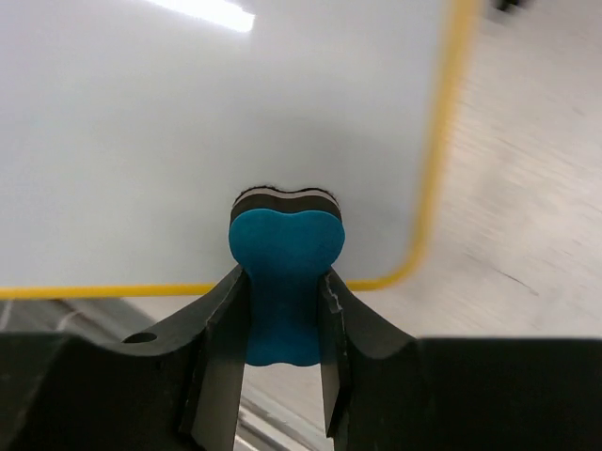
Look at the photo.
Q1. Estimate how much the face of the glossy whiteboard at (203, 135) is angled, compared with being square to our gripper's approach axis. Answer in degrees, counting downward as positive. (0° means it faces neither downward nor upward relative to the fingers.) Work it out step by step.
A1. Normal (right, down, forward): x=-0.25, y=0.14, z=-0.96
Fingers: x=0.01, y=-0.77, z=0.64
Result: -41

